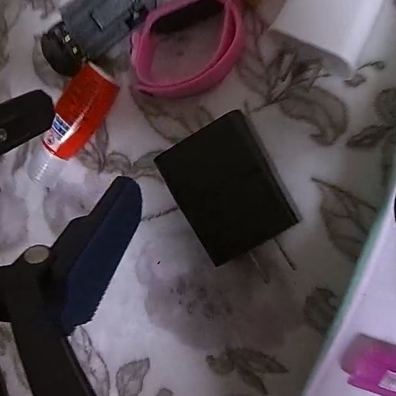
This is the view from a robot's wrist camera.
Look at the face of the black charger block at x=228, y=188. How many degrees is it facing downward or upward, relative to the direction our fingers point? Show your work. Normal (right, down, forward): x=-0.33, y=0.04, z=-0.94
Fingers: x=0.17, y=-0.55, z=0.82
Result: 31 deg up.
